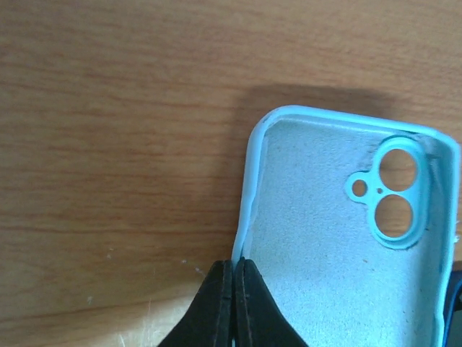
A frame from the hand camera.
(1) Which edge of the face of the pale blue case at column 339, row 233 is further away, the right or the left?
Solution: the right edge
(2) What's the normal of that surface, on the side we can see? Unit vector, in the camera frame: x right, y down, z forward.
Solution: [0.21, 0.02, -0.98]
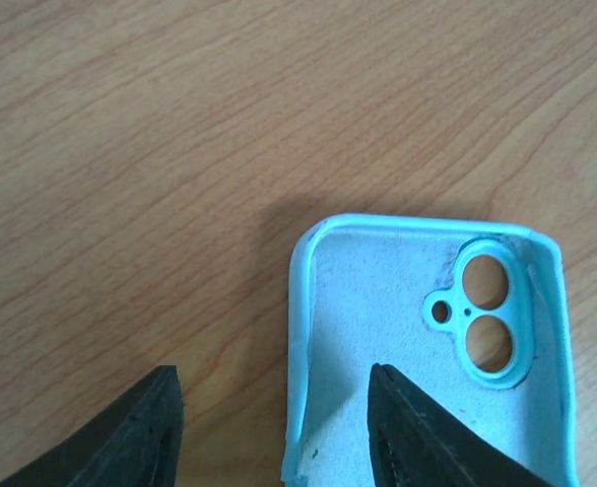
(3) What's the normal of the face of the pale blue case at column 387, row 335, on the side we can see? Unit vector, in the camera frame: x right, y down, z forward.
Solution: [0.26, -0.12, -0.96]
